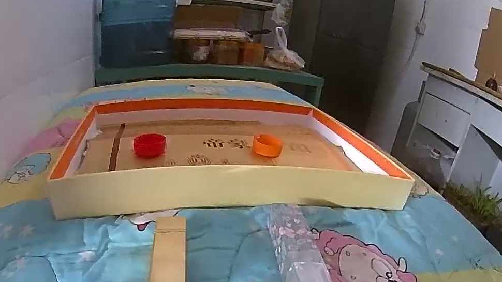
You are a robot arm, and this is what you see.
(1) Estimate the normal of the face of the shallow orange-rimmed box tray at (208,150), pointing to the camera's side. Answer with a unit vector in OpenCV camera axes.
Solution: x=0.13, y=-0.95, z=-0.28
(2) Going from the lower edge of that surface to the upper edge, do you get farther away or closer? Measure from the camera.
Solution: Farther away.
